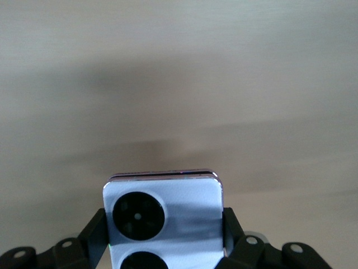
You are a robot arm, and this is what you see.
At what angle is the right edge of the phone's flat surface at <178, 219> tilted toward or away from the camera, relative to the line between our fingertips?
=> 0 deg.
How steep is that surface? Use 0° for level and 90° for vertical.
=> 16 deg.
